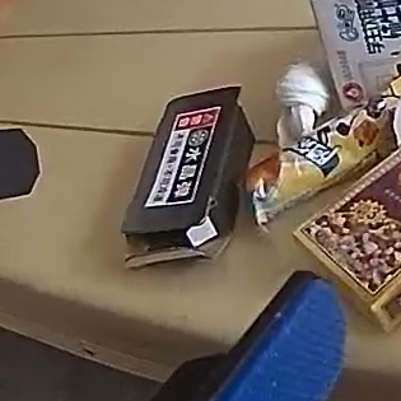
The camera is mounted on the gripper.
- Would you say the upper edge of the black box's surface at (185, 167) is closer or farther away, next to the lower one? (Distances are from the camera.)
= Farther away
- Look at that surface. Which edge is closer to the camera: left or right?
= Right
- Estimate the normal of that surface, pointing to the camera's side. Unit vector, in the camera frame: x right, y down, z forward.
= [-0.43, -0.67, -0.61]
